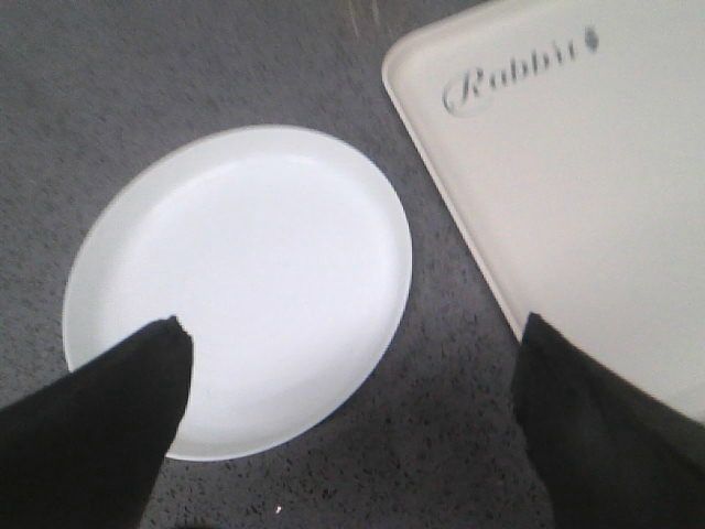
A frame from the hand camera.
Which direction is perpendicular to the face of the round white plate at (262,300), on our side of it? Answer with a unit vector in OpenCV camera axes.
(-0.22, -0.44, -0.87)
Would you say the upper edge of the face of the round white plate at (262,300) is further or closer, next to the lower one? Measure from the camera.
Further.
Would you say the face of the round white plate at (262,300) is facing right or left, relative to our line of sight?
Left.
